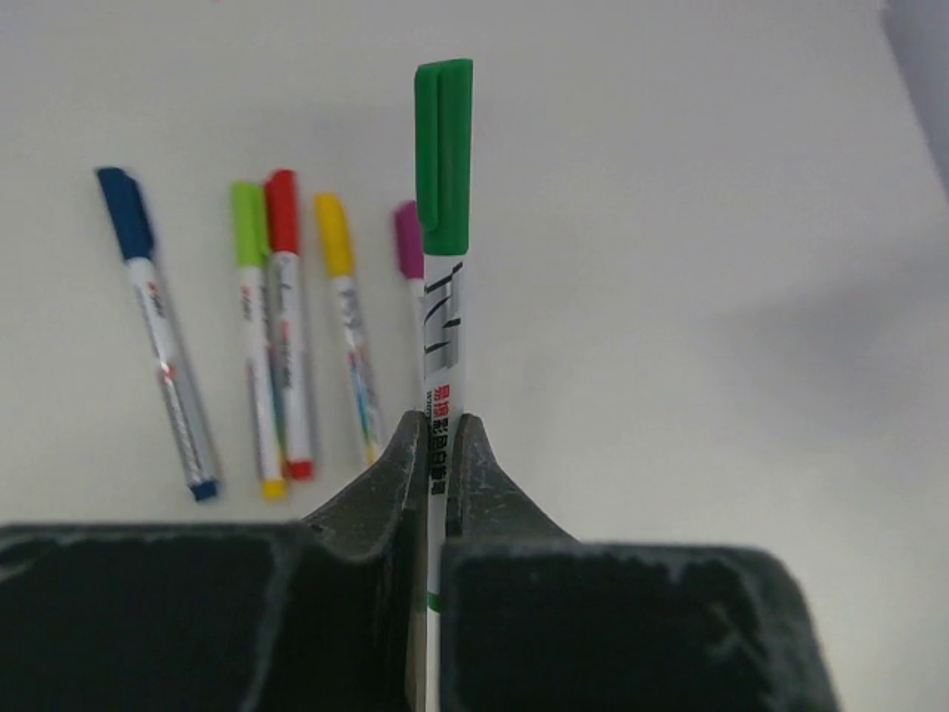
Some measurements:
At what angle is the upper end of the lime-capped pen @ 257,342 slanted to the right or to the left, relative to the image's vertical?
4° to the left
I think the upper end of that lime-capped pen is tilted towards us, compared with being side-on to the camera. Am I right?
No
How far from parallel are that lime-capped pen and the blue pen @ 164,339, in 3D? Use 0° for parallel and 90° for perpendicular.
12°
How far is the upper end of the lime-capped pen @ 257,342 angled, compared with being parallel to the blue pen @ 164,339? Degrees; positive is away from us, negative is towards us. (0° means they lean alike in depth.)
3
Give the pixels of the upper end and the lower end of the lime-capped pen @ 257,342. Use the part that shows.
246,181 and 270,499
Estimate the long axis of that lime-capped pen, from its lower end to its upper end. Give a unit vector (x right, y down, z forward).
(-0.14, -0.97, 0.20)
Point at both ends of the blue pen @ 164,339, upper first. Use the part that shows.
115,166 and 210,498
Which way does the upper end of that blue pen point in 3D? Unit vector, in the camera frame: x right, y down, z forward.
(-0.32, -0.94, 0.09)
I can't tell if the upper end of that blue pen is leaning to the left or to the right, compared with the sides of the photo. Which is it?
To the left
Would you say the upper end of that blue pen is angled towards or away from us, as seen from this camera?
Away from us
